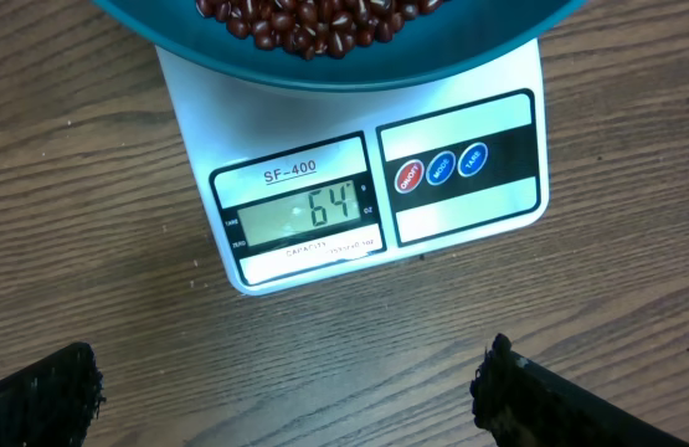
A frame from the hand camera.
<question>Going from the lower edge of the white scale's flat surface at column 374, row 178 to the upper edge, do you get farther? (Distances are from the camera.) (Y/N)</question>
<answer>N</answer>
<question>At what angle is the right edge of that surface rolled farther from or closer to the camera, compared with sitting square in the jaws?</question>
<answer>3 degrees farther from the camera</answer>
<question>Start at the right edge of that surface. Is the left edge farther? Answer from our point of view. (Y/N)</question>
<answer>N</answer>
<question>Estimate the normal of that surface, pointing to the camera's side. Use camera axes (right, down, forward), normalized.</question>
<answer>(0.16, 0.29, -0.94)</answer>
